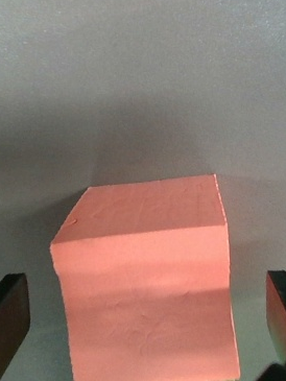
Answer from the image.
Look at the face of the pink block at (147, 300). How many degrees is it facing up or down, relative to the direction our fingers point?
2 degrees down
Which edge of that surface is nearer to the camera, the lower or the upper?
the upper edge
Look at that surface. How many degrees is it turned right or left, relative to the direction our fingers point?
2 degrees left
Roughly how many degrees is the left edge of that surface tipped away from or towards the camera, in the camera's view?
5 degrees away from the camera
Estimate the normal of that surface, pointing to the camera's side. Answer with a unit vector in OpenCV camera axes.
(-0.10, 0.29, -0.95)
